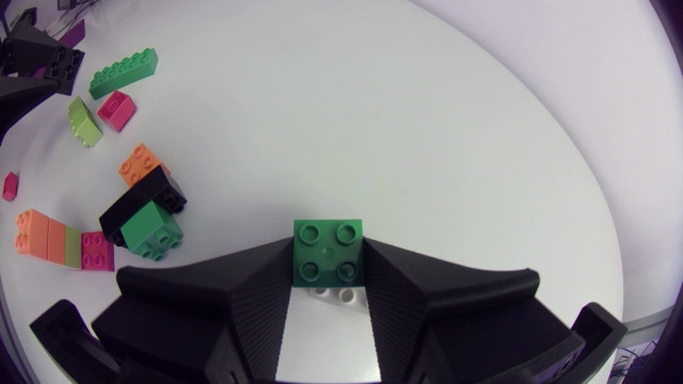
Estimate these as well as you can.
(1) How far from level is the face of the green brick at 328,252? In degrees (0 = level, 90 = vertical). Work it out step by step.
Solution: Normal (right, down, forward): x=0.07, y=-0.31, z=-0.95
Up: x=0.18, y=-0.36, z=-0.91
Result: 8 deg.
